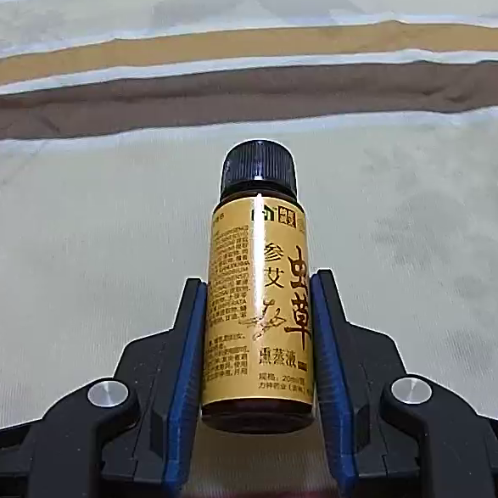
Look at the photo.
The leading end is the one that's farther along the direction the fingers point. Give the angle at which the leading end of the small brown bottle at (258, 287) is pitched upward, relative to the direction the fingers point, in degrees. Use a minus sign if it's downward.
32
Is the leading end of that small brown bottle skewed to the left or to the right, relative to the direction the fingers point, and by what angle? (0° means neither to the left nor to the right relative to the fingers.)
To the left by 1°.
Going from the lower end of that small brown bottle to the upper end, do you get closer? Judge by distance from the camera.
No.
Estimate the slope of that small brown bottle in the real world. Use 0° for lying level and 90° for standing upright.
1°.
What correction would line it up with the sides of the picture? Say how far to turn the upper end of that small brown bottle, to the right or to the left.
Turn it to the right by 1°.
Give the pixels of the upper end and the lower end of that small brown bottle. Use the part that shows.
(255, 140) and (262, 433)
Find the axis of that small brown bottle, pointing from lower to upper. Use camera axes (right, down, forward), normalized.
x=-0.01, y=-0.83, z=0.55
